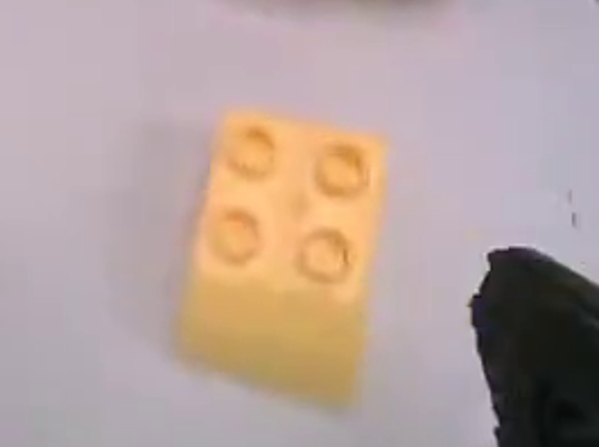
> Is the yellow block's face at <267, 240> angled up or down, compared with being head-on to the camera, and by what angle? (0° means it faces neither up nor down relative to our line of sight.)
9° up
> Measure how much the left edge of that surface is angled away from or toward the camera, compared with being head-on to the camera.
2° toward the camera
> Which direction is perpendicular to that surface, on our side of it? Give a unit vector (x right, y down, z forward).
x=0.06, y=-0.18, z=-0.98
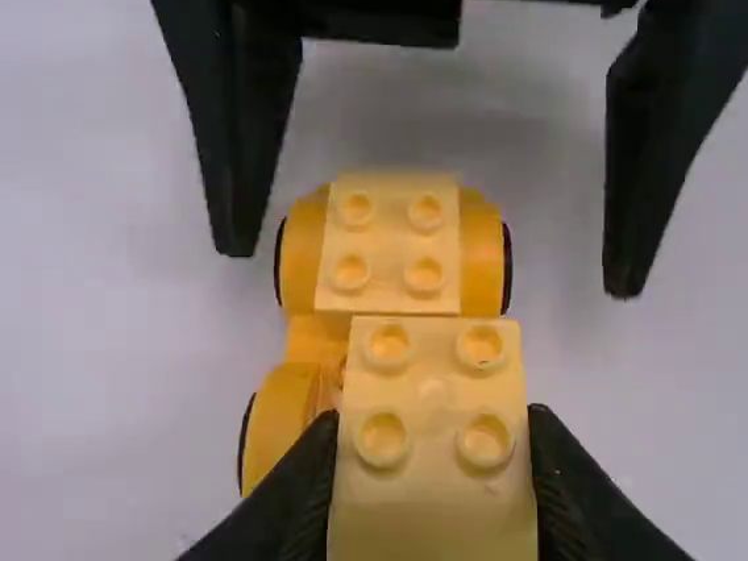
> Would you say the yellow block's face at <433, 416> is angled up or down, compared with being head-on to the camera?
up
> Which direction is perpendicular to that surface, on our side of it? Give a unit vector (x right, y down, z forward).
x=-0.09, y=-0.59, z=-0.80
